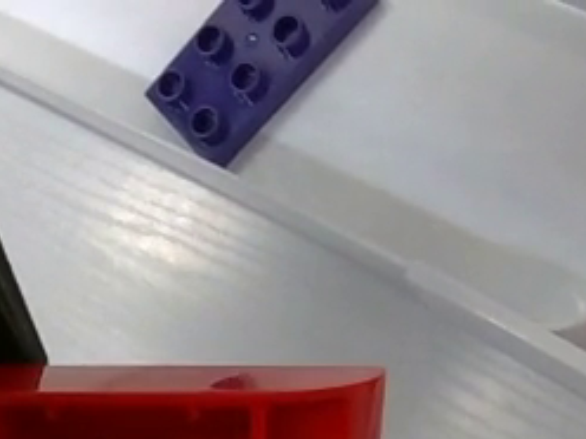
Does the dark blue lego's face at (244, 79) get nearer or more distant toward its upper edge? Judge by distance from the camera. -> More distant
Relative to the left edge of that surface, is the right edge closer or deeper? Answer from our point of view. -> Closer
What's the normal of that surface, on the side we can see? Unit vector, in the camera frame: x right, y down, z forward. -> (-0.24, -0.23, -0.94)
